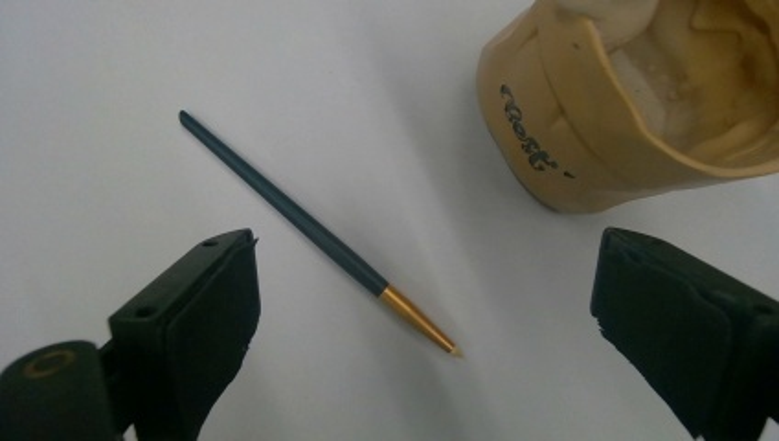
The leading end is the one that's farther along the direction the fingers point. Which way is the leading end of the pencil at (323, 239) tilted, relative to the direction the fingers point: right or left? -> left
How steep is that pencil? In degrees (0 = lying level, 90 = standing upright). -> 2 deg
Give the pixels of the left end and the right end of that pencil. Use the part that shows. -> (178, 113) and (458, 355)
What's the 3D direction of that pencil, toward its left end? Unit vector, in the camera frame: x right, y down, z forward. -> (-0.76, -0.64, 0.06)
